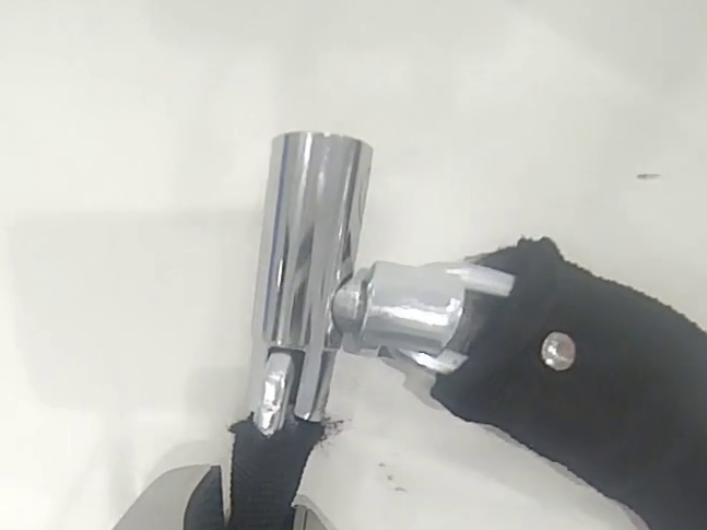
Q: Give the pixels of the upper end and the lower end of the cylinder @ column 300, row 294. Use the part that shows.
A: column 320, row 133 and column 283, row 430
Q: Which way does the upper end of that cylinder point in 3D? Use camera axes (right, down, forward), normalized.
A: [0.13, -0.99, 0.06]
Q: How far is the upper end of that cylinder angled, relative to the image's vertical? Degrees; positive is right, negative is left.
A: 7
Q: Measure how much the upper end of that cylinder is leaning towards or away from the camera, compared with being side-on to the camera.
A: 0°
